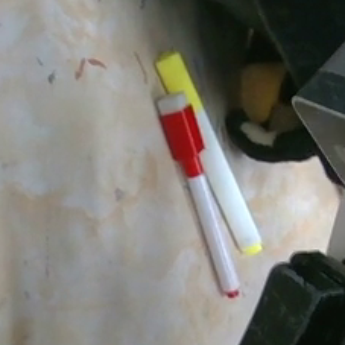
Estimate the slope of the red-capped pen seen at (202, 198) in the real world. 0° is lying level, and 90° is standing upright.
2°
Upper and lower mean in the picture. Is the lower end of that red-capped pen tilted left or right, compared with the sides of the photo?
Right
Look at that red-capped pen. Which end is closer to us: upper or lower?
The upper end
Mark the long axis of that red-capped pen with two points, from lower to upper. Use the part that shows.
(233, 297) and (170, 94)
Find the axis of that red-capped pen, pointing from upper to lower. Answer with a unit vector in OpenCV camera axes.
x=0.31, y=0.90, z=0.31
